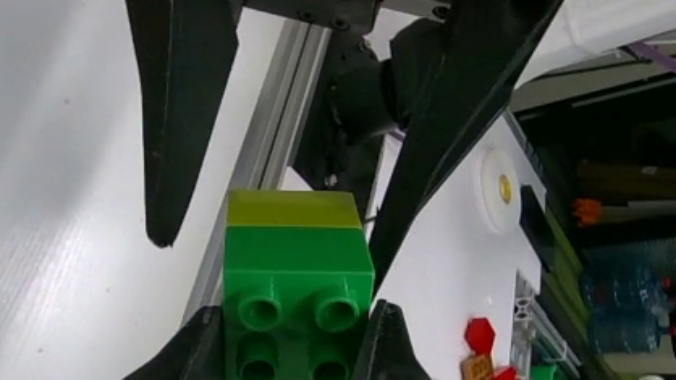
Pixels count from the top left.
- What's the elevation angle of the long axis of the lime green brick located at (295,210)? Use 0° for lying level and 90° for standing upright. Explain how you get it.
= Ends: left (229,208); right (362,211)
Axis, right to left (right, down, forward): x=-0.99, y=-0.02, z=-0.13
Up: x=0.82, y=-0.19, z=-0.55
Result: 47 degrees
